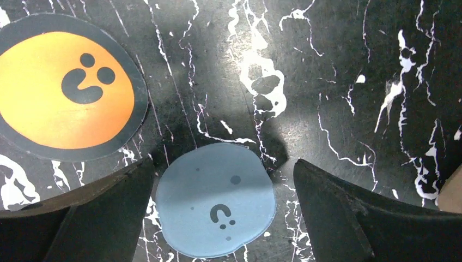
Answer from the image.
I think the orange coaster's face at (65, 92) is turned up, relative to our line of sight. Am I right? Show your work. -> Normal (right, down, forward): (0.12, 0.27, -0.96)
Result: No.
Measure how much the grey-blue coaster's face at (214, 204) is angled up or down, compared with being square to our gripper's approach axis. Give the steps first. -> Normal (right, down, forward): (0.12, 0.27, -0.96)
Fingers: (-0.01, -0.76, 0.65)
Result: 34° up.
